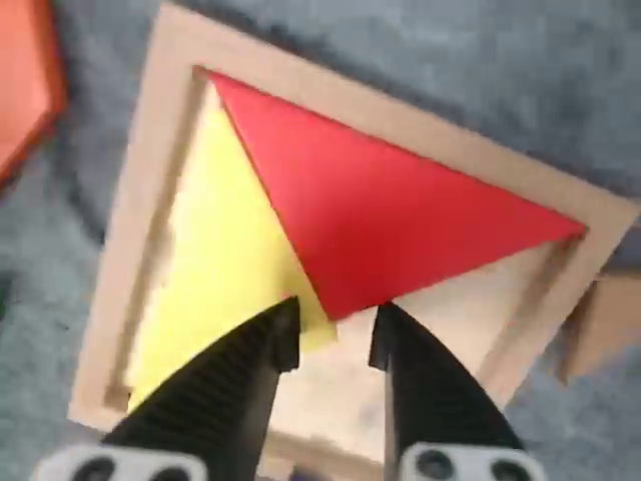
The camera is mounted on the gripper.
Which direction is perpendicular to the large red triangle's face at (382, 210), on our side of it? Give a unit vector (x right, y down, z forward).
(-0.05, 0.40, -0.92)

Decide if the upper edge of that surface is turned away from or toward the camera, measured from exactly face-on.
toward

